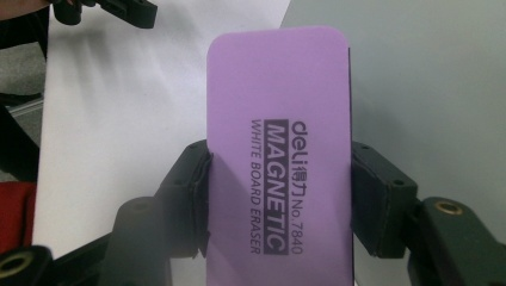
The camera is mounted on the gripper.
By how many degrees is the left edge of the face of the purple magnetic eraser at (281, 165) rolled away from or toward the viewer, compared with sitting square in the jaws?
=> 8° away
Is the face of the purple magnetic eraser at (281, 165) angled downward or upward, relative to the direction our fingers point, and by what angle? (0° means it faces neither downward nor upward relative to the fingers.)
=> 19° up
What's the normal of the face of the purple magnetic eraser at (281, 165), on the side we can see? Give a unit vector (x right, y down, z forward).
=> (-0.14, -0.04, -0.99)
